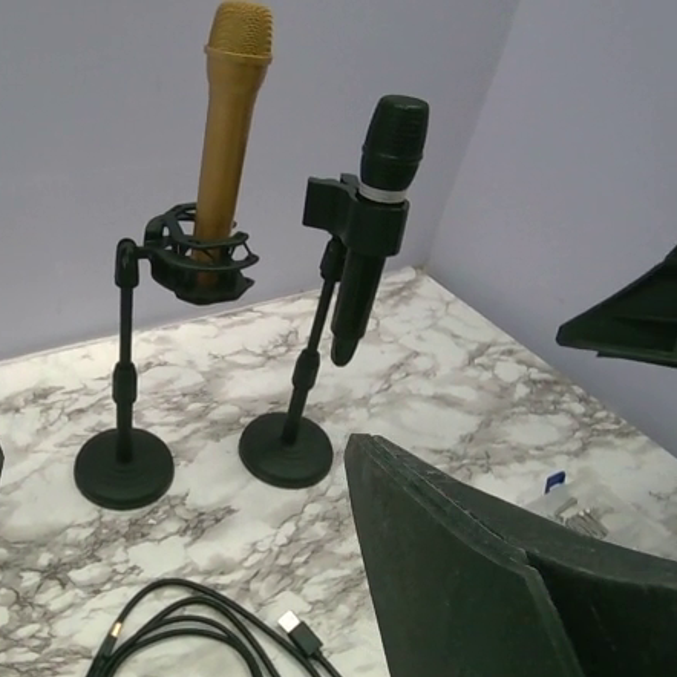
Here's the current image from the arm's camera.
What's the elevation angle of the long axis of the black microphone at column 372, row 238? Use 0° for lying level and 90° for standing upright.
89 degrees
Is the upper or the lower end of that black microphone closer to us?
Upper
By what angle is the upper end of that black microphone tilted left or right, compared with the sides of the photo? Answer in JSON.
{"direction": "right", "degrees": 15}
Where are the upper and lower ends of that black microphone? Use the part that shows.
column 410, row 96 and column 337, row 365
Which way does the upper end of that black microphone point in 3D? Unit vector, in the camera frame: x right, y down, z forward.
[0.20, -0.80, -0.57]
